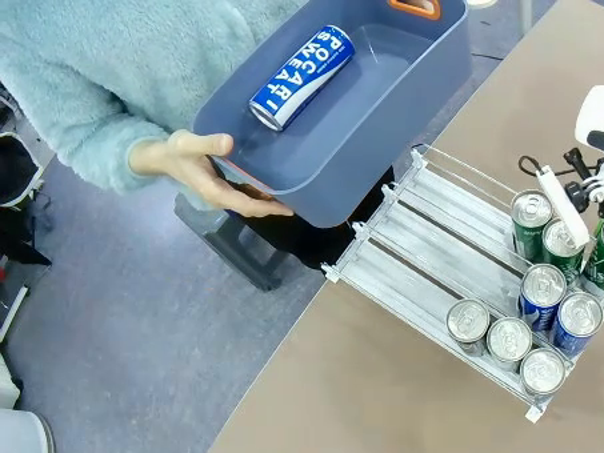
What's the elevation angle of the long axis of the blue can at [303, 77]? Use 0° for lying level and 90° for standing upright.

1°

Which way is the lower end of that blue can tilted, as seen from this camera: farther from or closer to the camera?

Closer to the camera

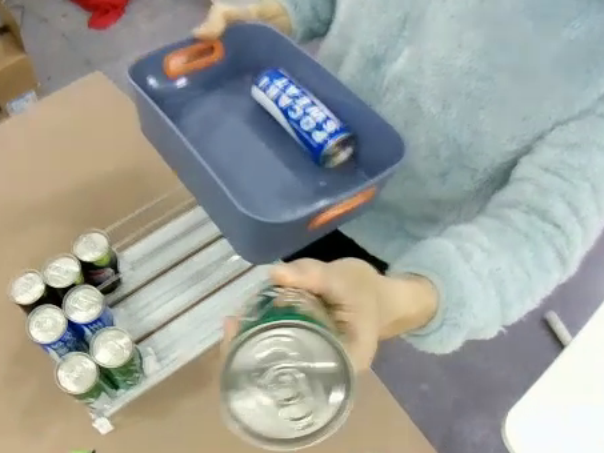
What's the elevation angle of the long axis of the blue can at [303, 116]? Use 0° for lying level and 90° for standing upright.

0°

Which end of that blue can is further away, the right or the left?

The left end

